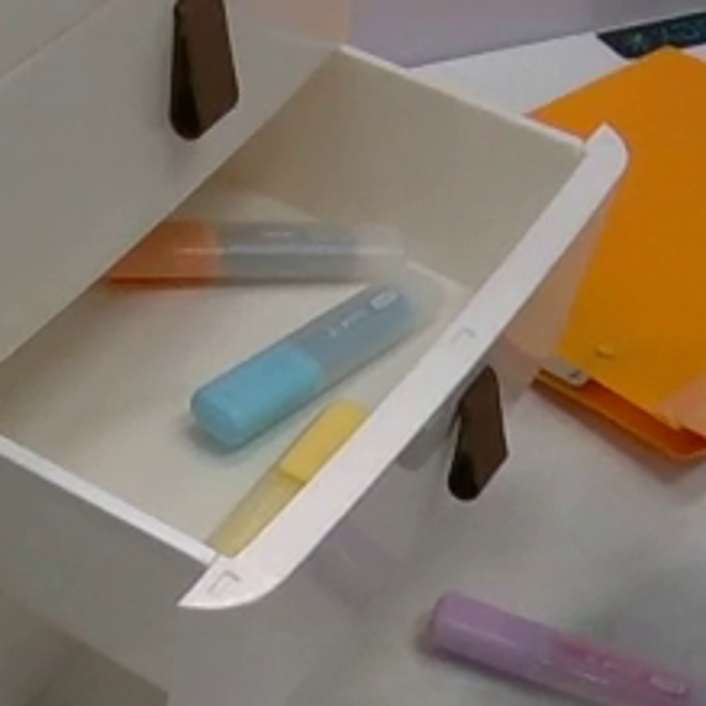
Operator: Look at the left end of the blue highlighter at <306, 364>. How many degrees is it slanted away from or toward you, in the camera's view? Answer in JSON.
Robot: {"direction": "toward", "degrees": 41}
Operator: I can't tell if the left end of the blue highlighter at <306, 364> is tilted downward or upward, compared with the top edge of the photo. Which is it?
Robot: down
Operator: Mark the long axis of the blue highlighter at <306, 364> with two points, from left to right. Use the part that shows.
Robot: <202, 430> and <414, 296>
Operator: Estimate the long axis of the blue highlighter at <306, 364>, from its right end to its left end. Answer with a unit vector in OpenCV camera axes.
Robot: x=-0.63, y=0.38, z=-0.68
